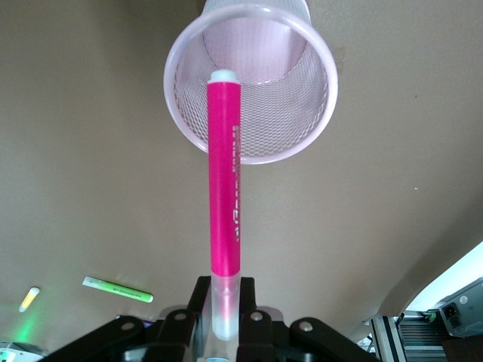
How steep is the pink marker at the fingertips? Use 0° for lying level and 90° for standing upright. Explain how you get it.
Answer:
Ends: upper [222, 70]; lower [227, 339]
Axis, lower to upper (right, down, forward): (0.00, -0.96, -0.27)
Up: (-0.04, 0.71, -0.70)
Result: 30 degrees
